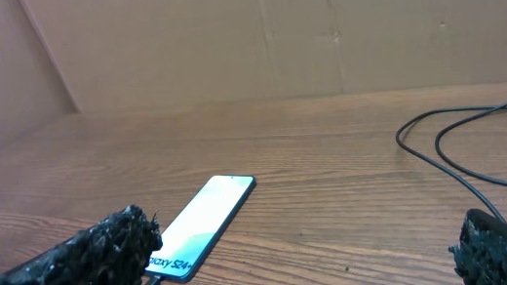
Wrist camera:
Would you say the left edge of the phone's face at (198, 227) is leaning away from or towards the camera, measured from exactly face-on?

away from the camera

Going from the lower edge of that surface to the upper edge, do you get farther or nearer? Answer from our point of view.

farther

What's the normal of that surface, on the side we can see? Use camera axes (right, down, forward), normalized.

x=-0.30, y=-0.84, z=-0.46

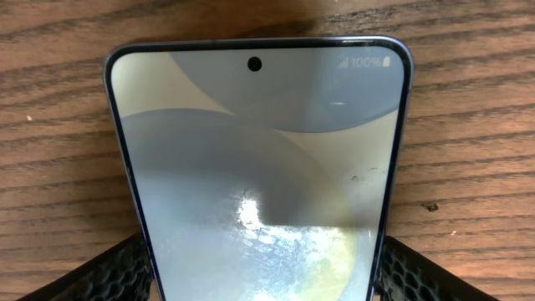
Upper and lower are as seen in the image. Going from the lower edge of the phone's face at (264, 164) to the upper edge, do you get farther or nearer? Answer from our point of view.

nearer

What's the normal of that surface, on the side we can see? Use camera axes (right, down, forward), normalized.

x=-0.02, y=0.38, z=-0.92

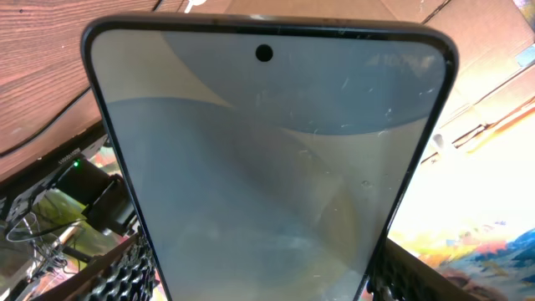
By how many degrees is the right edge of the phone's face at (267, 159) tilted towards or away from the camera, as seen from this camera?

2° towards the camera

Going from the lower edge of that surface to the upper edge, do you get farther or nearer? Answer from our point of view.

nearer

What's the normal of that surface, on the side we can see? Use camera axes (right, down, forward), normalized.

x=-0.04, y=0.50, z=-0.87

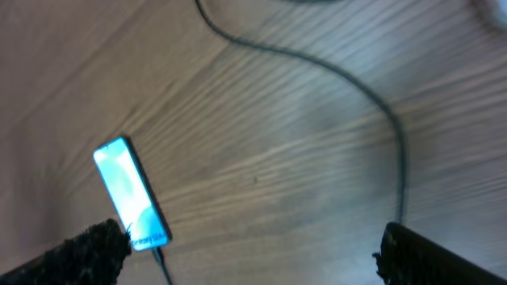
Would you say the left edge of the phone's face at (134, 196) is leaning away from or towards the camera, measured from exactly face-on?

away from the camera

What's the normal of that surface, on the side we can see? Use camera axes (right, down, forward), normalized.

x=-0.40, y=0.20, z=-0.89

